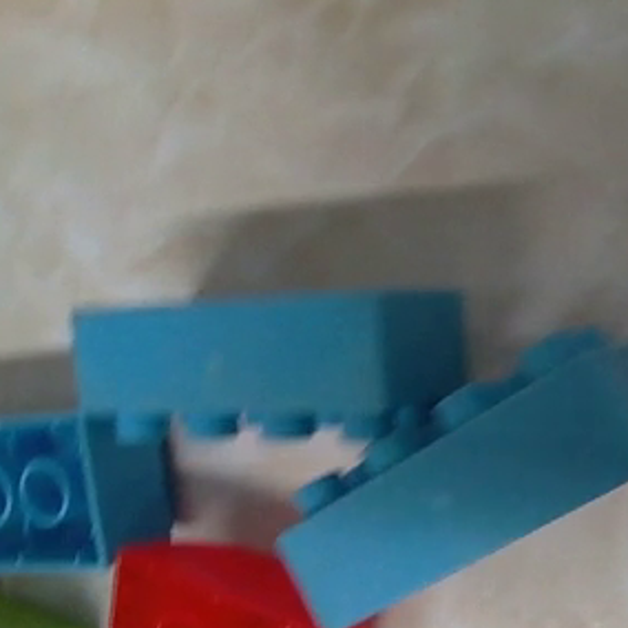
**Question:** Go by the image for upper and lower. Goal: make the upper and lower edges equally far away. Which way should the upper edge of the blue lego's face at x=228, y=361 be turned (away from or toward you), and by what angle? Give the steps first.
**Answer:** Normal (right, down, forward): [-0.54, 0.02, -0.84]
Result: Turn it away from me by 5 degrees

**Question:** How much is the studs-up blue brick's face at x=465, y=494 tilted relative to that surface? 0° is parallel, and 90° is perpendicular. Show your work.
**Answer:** Normal (right, down, forward): [-0.56, 0.04, -0.83]
Other normal: [-0.54, 0.02, -0.84]
Result: 2 degrees

